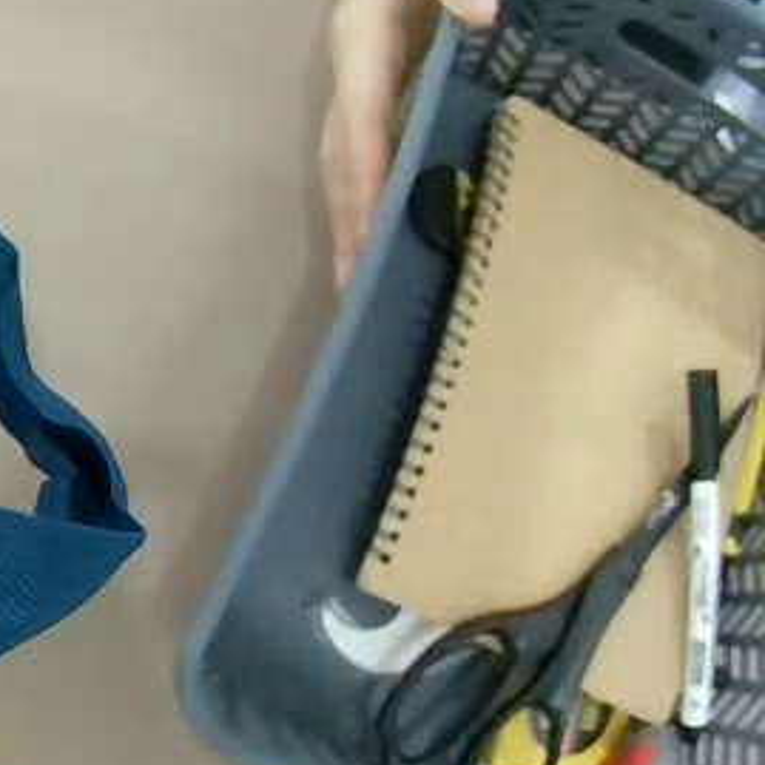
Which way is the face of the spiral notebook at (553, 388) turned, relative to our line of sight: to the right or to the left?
Right.
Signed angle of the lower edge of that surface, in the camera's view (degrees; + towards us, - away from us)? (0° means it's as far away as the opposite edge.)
8
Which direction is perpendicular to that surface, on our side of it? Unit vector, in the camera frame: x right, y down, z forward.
(0.20, -0.13, -0.97)
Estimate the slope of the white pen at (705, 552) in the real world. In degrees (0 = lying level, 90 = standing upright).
8°.
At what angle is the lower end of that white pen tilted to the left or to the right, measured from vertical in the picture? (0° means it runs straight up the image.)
Left by 1°.
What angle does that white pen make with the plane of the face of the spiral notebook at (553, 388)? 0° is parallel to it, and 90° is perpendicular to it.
3°.
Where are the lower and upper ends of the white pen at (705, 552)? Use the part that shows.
(693, 732) and (701, 371)
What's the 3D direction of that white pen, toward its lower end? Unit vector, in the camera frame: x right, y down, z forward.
(0.05, 1.00, -0.07)
